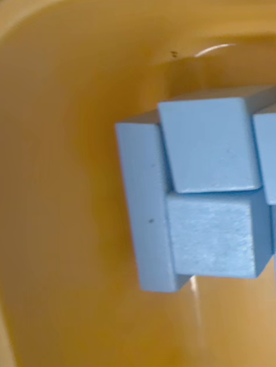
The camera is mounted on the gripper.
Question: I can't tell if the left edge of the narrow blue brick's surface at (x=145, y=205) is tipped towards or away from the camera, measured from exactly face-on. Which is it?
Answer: away

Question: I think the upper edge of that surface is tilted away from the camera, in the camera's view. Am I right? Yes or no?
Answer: no

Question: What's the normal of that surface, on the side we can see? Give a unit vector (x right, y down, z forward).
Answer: [-0.62, 0.34, -0.70]

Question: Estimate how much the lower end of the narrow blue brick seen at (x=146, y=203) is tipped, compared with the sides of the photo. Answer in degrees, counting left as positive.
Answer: -4

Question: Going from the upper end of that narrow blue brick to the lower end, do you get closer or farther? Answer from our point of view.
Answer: farther

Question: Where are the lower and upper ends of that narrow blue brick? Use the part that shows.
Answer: (x=154, y=298) and (x=139, y=112)

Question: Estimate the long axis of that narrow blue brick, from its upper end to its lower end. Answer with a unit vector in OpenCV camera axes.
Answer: [0.10, 0.93, 0.35]

